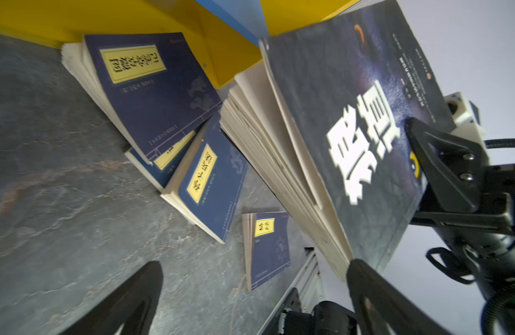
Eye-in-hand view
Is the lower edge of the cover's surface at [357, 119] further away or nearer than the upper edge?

nearer

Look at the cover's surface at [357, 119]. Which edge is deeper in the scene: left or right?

right

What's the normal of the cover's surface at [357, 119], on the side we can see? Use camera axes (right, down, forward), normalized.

(0.54, -0.14, -0.83)

